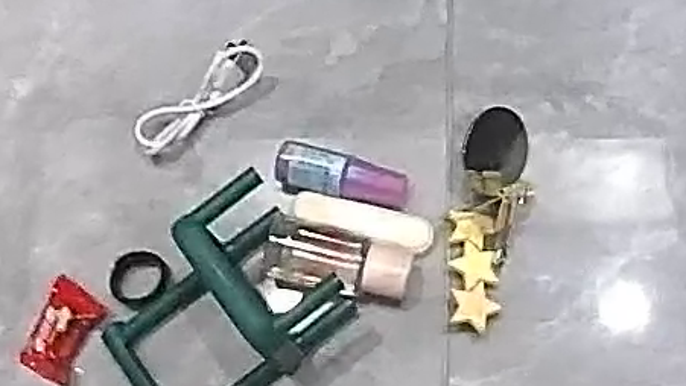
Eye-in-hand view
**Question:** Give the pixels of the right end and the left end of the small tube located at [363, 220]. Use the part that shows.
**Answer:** [435, 237] and [292, 203]

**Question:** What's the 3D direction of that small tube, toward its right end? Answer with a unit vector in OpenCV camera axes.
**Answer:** [0.97, 0.23, -0.02]

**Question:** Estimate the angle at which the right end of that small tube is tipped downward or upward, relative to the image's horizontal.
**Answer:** Downward by 13 degrees

